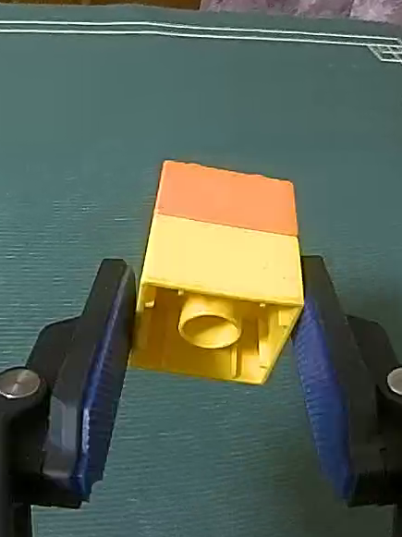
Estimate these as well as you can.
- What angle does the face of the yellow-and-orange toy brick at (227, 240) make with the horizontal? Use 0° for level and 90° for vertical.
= 5 deg
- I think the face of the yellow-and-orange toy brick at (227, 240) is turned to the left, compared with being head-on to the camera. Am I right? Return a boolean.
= false
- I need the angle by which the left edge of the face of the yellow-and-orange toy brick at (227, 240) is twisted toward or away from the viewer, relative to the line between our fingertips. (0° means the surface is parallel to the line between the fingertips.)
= 7 deg toward
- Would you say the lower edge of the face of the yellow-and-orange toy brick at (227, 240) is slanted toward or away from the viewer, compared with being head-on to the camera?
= toward
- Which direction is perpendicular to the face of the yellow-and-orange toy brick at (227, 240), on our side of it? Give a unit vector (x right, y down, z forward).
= [0.13, -0.61, -0.78]
